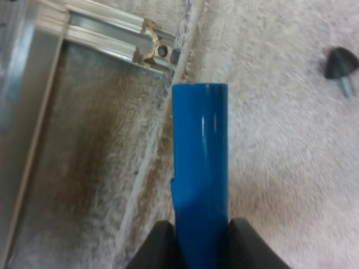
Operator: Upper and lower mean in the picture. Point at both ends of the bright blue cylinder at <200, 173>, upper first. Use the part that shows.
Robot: <196, 83> and <204, 268>
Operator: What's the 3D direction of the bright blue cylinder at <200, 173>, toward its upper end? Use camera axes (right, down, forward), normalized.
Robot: (-0.04, -1.00, -0.07)
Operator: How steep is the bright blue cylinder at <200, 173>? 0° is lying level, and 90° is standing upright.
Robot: 2 degrees
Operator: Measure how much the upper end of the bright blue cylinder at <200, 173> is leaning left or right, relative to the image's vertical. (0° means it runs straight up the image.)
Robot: left by 2 degrees
